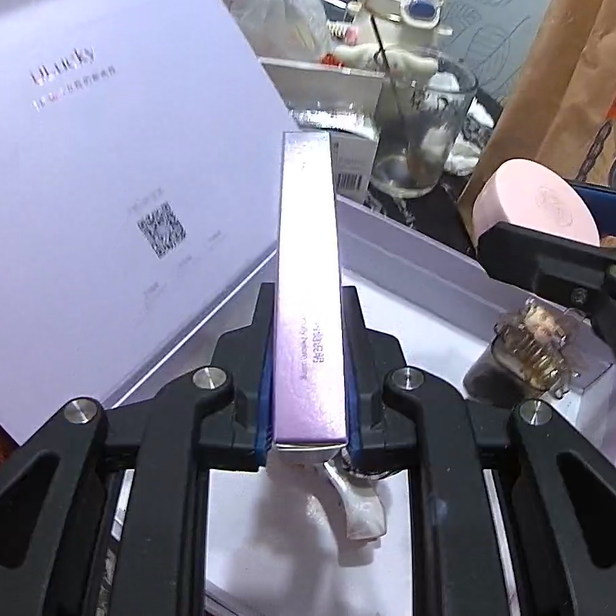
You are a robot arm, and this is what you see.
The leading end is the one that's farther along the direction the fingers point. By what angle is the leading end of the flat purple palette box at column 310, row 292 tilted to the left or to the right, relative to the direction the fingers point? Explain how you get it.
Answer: Ends: upper column 309, row 130; lower column 310, row 452
Axis, lower to upper (right, down, forward): (0.00, -0.91, 0.41)
Fingers: (-0.02, -0.52, 0.85)
Result: to the right by 1°
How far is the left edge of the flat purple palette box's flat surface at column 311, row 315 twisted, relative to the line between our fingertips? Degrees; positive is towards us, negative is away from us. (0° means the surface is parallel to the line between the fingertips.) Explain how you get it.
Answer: Normal (right, down, forward): (0.03, -0.42, -0.91)
Line between the fingertips: (1.00, 0.00, 0.02)
Result: 0
